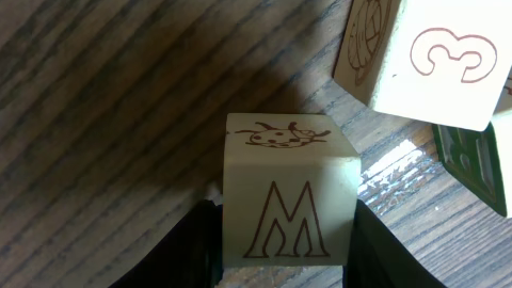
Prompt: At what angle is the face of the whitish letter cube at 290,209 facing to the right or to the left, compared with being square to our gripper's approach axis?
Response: 4° right

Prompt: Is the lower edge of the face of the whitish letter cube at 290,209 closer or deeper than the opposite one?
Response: Deeper

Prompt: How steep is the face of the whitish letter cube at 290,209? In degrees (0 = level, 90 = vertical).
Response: 5°

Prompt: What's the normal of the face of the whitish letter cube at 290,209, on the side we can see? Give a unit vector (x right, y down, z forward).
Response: x=0.03, y=0.32, z=-0.95

